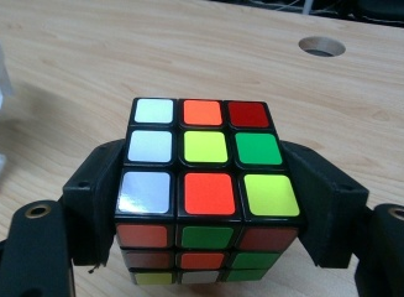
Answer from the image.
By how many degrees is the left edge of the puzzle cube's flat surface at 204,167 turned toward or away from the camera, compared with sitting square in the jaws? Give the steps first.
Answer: Normal (right, down, forward): [0.12, -0.65, -0.75]
Line between the fingertips: [0.99, 0.01, 0.11]
Result: toward by 2°
